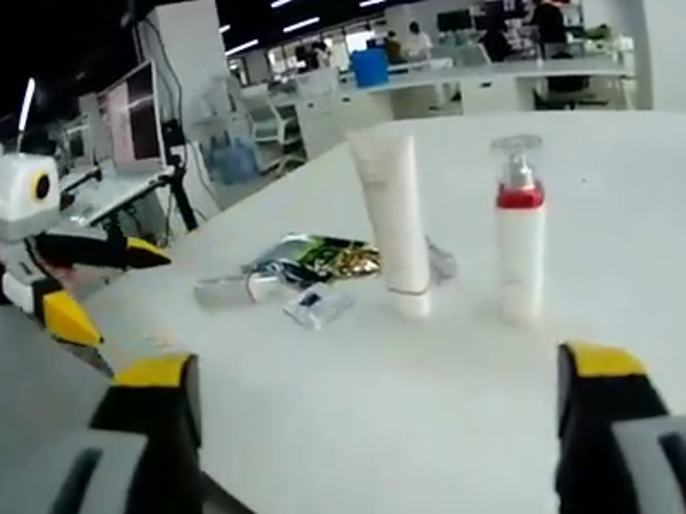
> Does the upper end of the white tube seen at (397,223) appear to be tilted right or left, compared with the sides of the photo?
Left.
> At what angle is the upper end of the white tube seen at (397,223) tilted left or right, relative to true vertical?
Right by 1°.
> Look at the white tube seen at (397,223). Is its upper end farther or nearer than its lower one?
Nearer.
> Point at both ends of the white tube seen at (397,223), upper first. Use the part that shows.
(380,128) and (414,319)
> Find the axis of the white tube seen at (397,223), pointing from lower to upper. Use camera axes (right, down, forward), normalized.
[-0.22, -0.86, -0.46]
